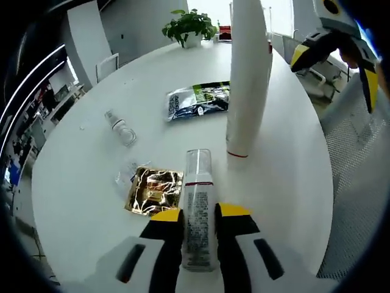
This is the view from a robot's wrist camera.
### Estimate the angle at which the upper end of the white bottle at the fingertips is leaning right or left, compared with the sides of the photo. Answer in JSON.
{"direction": "left", "degrees": 2}

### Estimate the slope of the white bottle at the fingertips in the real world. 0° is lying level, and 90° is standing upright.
2°

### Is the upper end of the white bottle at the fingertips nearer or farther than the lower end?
farther

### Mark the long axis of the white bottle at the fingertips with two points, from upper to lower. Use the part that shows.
(197, 149) and (200, 271)

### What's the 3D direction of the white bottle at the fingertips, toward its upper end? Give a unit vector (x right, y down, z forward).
x=-0.01, y=-0.77, z=0.64

